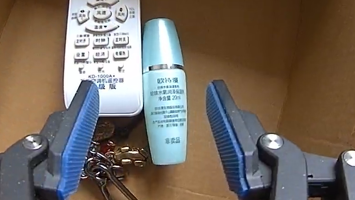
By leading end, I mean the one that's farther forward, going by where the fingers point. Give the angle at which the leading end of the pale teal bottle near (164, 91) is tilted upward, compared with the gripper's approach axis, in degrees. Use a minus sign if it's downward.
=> 51
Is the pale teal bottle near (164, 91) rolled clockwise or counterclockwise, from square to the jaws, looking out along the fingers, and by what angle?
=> CCW by 4 degrees.
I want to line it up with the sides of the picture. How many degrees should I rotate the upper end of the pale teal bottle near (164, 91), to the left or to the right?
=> Turn it right by 3 degrees.
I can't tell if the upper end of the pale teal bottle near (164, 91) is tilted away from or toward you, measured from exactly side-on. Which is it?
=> Away.
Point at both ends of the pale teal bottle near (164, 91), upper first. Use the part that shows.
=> (159, 18) and (168, 164)
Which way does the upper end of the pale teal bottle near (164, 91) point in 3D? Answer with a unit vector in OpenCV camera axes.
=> (-0.07, -0.99, 0.11)
